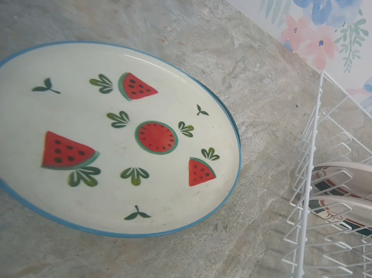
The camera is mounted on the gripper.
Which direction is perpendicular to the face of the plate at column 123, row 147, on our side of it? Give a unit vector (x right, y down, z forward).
(0.32, -0.54, -0.78)
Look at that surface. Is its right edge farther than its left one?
yes
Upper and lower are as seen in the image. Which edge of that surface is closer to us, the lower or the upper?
lower
